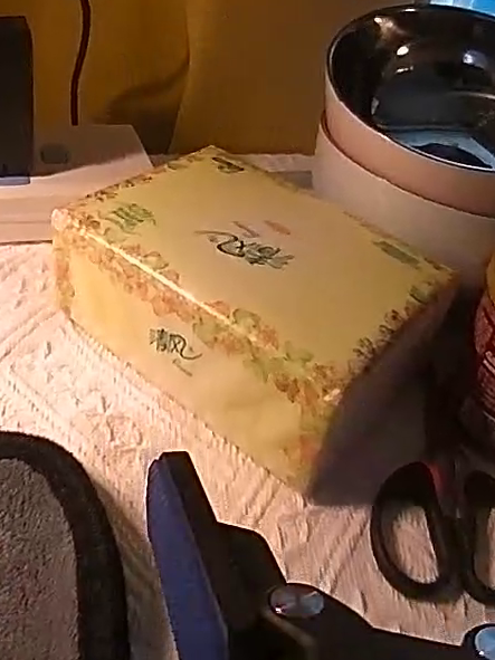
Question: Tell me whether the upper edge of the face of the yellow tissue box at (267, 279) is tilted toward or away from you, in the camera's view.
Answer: Away

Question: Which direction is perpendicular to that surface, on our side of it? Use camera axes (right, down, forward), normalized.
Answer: (0.15, -0.73, -0.66)

